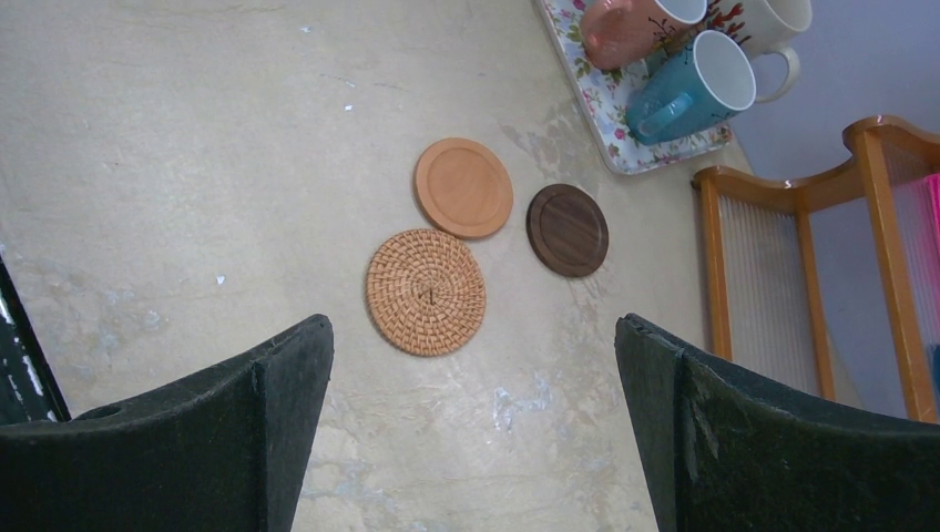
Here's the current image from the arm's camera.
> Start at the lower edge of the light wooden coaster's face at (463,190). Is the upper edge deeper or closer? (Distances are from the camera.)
deeper
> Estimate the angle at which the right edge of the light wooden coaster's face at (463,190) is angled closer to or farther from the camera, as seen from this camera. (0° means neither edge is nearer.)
farther by 26°
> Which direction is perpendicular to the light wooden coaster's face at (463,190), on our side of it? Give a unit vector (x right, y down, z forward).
(0.41, -0.24, -0.88)
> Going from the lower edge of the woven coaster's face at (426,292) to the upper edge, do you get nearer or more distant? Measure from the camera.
more distant
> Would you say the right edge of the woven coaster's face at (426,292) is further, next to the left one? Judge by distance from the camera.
yep
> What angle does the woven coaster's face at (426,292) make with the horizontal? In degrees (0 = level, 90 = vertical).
0°
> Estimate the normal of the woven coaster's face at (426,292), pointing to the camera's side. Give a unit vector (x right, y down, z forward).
(0.42, -0.23, -0.88)
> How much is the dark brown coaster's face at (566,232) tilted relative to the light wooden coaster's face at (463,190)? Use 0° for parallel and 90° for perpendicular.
0°
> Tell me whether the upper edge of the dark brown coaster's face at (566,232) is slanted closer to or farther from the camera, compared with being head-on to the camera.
farther
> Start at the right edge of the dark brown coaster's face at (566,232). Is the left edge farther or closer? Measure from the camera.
closer
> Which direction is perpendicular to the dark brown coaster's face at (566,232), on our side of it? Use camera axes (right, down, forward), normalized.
(0.42, -0.23, -0.88)
